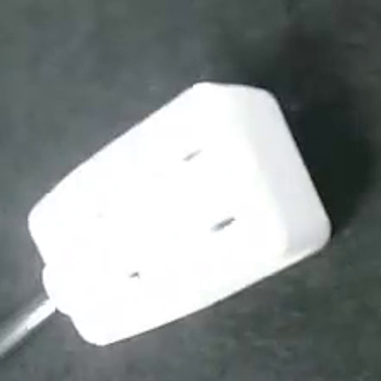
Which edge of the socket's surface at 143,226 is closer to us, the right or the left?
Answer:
Right
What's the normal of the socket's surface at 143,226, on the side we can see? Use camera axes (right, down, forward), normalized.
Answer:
[-0.54, 0.05, -0.84]
